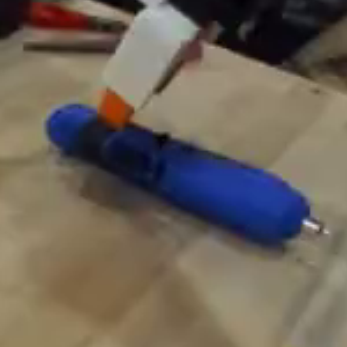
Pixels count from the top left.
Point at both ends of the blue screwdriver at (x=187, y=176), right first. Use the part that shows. (x=326, y=233) and (x=48, y=120)
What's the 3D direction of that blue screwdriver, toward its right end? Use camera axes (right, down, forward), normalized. [0.87, 0.36, -0.34]
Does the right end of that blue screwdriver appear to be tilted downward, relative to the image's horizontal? Yes
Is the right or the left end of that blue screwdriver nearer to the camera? Right
